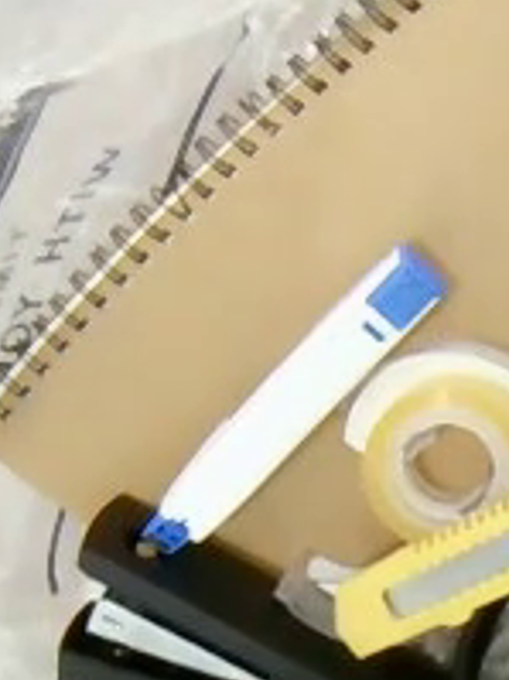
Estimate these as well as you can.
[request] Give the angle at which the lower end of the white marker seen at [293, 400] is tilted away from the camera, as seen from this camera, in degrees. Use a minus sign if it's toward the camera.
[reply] 16
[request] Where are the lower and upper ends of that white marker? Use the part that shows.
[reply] [160, 547] and [433, 259]
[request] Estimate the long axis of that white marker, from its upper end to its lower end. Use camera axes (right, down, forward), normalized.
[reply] x=-0.65, y=0.72, z=0.25
